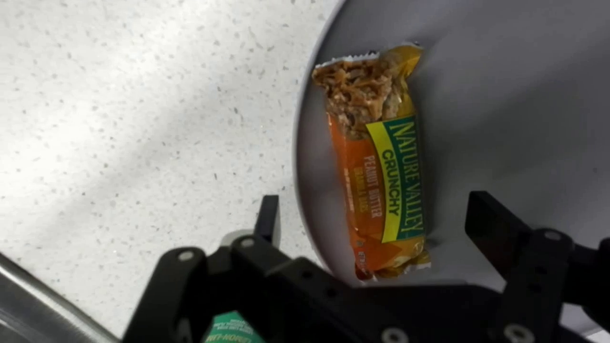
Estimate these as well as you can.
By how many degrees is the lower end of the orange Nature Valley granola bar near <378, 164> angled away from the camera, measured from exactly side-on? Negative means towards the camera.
21
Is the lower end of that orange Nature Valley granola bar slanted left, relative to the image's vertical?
no
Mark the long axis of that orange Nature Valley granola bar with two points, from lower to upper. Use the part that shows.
<397, 276> and <360, 54>
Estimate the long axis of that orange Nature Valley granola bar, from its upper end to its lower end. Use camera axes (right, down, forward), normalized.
x=0.22, y=0.93, z=0.31
